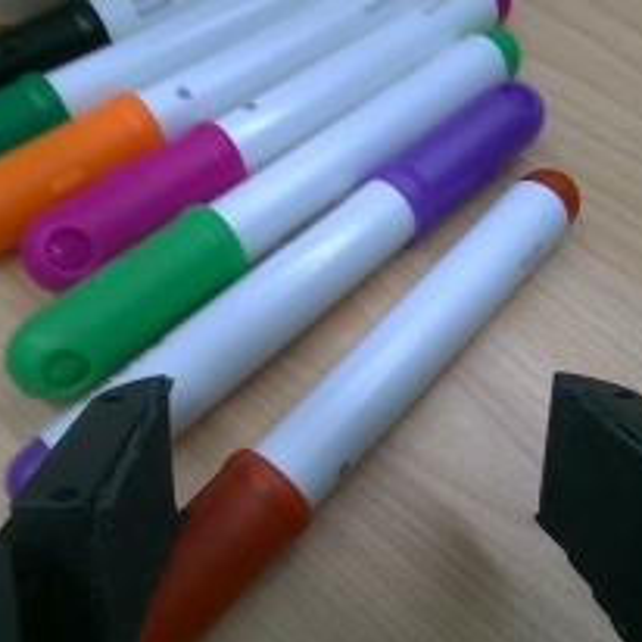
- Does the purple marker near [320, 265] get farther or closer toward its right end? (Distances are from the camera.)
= farther
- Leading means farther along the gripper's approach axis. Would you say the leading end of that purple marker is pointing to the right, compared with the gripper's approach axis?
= yes
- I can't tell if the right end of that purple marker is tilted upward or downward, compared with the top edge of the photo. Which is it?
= upward
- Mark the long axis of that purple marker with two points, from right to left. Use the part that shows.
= [537, 93] and [122, 423]
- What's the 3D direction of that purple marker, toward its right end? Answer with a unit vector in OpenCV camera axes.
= [0.72, -0.59, 0.36]
